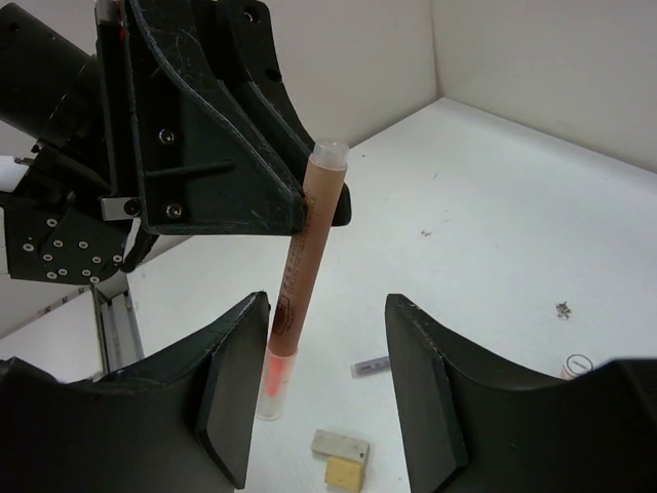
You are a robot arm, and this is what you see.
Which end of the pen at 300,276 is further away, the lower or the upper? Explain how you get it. Ends: upper 334,141; lower 264,418
Axis, lower to upper (right, down, forward): [0.24, -0.84, -0.48]
Result: Lower
